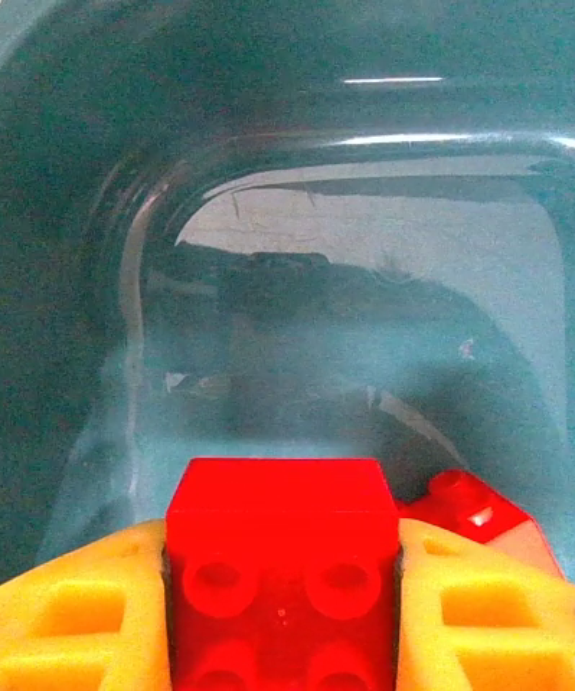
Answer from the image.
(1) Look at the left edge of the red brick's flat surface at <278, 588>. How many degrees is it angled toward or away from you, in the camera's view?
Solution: Toward by 2°.
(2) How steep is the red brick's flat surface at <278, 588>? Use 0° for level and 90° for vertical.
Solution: 2°.
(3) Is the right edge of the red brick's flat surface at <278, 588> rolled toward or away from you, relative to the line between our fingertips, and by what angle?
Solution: Away by 2°.
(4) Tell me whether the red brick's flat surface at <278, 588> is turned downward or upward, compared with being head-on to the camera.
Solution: Down.
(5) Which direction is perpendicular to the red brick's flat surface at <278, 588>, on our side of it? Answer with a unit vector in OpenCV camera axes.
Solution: (0.05, 0.10, -0.99)
